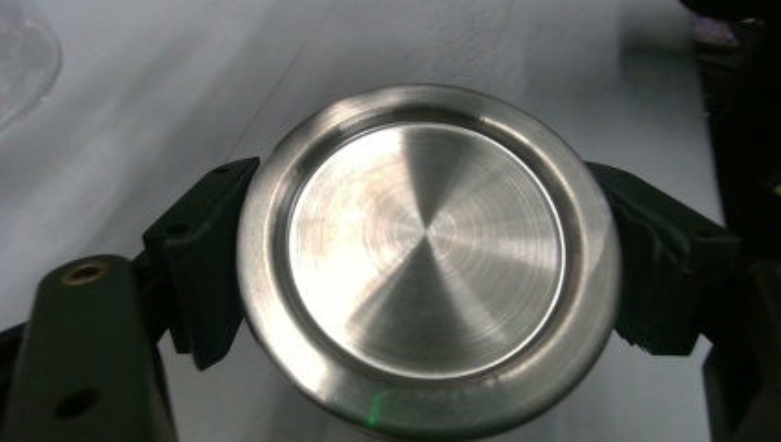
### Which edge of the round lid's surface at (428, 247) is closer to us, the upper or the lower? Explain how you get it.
Normal (right, down, forward): [0.00, -0.36, -0.93]
Result: Lower

